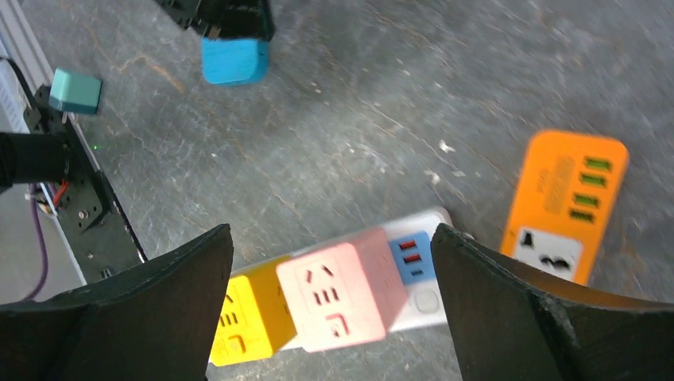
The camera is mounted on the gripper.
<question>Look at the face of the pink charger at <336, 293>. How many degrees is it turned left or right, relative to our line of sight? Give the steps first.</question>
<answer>Normal (right, down, forward): [-0.40, 0.05, -0.92]
Result: left by 25°</answer>
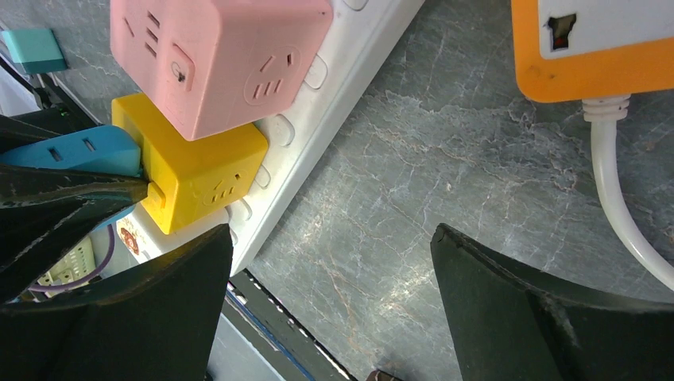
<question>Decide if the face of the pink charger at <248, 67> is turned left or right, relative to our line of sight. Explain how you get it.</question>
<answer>Normal (right, down, forward): [0.67, 0.71, -0.19]
Result: right</answer>
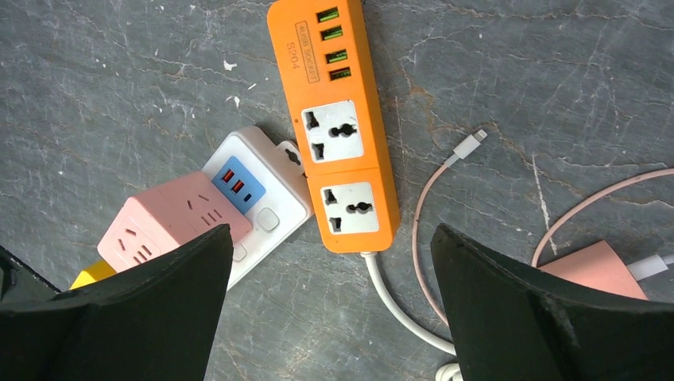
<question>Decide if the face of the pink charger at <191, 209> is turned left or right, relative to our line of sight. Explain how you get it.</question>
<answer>Normal (right, down, forward): [0.67, -0.61, -0.42]
Result: right</answer>
